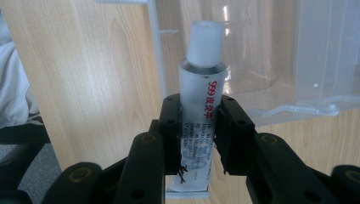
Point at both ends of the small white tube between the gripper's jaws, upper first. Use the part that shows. (207, 21) and (193, 196)
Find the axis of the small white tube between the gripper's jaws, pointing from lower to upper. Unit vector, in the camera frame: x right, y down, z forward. [0.03, -0.93, -0.36]
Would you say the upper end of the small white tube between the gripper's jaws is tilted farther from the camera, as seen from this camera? No
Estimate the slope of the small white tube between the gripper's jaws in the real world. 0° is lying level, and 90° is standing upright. 5°
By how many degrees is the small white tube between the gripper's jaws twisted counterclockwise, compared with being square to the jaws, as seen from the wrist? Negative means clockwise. -2
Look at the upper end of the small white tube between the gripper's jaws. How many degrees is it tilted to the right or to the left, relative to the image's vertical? 5° to the right
